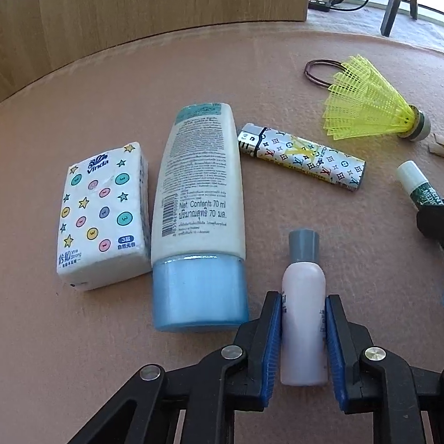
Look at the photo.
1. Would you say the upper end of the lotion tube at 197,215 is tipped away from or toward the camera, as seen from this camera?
away
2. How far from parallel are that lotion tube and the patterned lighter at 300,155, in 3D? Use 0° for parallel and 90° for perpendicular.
60°
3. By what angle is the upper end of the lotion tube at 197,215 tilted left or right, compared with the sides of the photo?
right by 1°
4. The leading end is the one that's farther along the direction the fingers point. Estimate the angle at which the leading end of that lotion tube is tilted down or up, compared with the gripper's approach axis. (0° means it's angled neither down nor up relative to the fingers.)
up by 49°
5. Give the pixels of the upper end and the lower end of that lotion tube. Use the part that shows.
205,101 and 202,329
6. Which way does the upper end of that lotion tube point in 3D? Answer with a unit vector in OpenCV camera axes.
[-0.04, -0.87, 0.49]
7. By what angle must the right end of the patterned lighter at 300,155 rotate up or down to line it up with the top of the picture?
turn it up by 19°
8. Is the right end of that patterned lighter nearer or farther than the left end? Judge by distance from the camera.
nearer
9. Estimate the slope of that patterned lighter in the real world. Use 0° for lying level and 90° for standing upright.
0°
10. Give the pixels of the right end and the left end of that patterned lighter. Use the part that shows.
362,178 and 238,135
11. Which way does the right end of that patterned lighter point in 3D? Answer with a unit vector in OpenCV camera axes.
[0.88, 0.34, -0.33]
